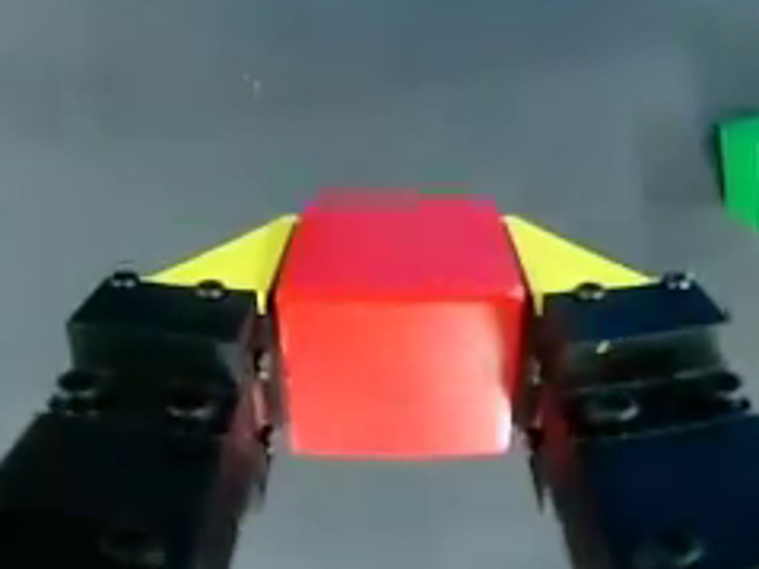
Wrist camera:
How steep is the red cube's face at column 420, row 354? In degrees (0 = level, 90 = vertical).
1 deg

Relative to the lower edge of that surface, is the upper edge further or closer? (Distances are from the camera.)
closer

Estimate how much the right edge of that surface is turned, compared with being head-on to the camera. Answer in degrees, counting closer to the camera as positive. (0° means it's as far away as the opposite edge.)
1

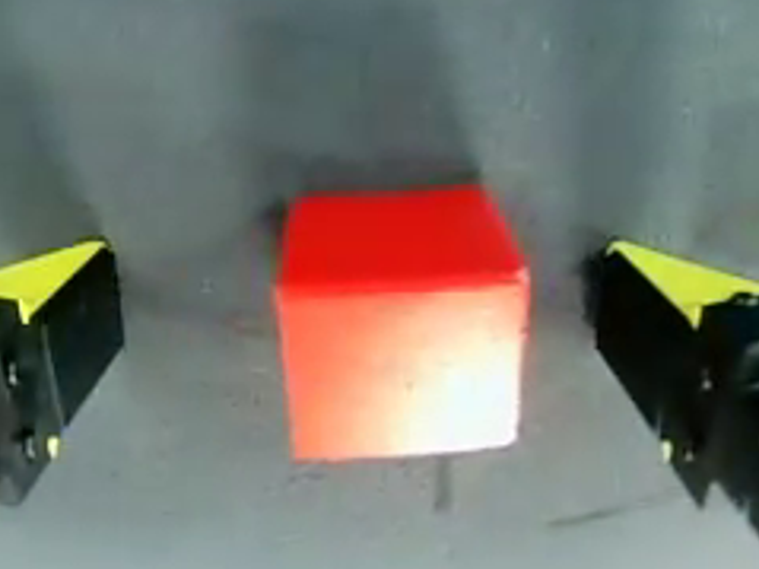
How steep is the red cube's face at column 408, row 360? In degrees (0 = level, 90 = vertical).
1 deg

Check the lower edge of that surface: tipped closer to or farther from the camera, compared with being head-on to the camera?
farther from the camera

